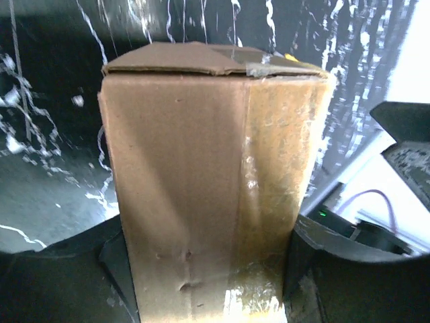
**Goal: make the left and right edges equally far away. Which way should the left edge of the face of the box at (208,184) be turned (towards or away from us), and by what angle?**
turn it away from us by 8°

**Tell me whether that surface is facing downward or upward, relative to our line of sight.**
downward

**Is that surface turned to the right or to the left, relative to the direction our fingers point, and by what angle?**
to the right by 9°

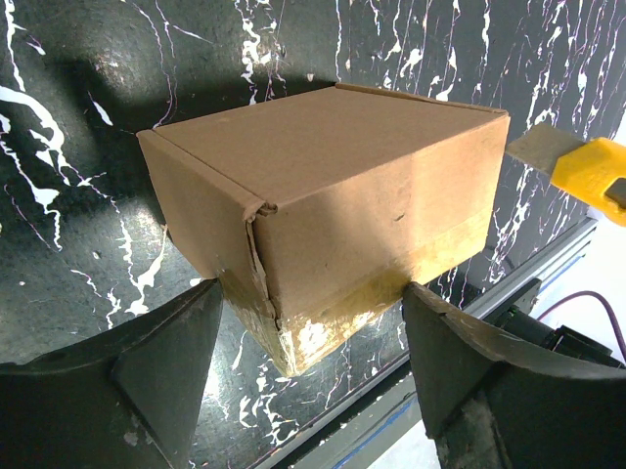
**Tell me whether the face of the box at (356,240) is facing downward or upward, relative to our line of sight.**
downward

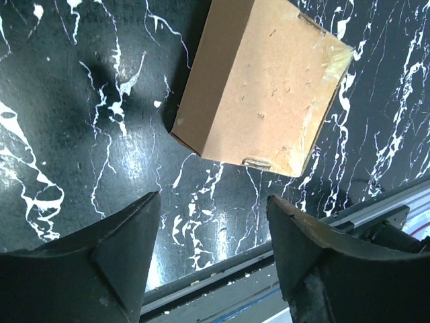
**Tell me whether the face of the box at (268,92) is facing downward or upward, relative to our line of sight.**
downward

